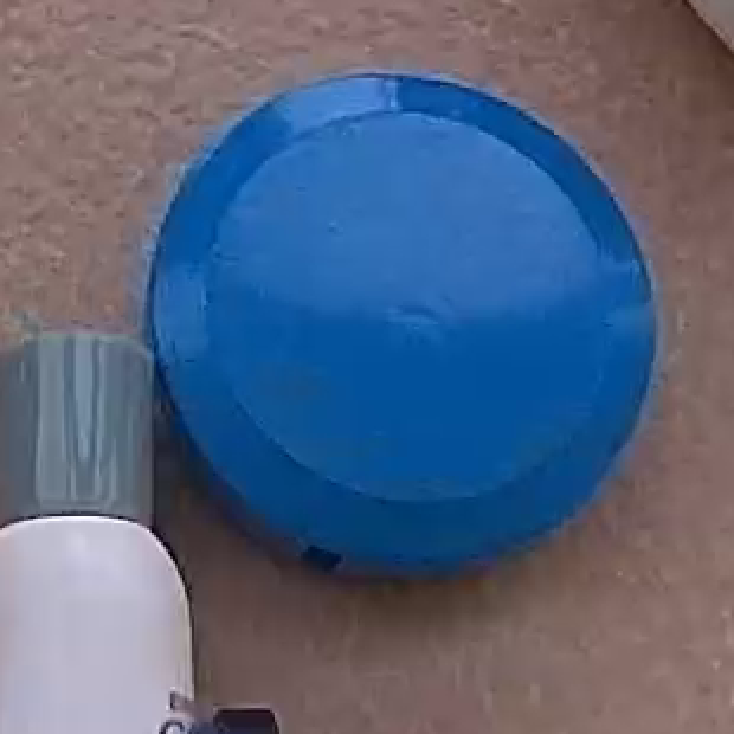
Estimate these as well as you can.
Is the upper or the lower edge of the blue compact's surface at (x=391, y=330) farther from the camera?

upper

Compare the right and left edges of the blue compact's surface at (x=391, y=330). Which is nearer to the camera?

left

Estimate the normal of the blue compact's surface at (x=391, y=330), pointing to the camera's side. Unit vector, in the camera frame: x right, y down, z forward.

[0.12, -0.28, -0.95]

